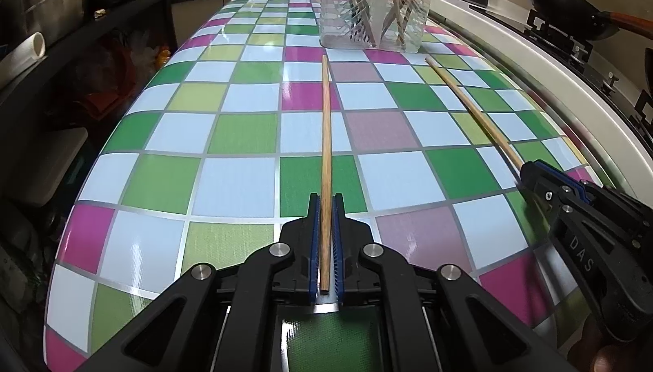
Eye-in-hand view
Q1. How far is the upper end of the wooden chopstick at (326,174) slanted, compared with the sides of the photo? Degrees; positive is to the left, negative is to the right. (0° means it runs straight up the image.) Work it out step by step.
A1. Ends: upper (326,55); lower (326,292)
Result: 0

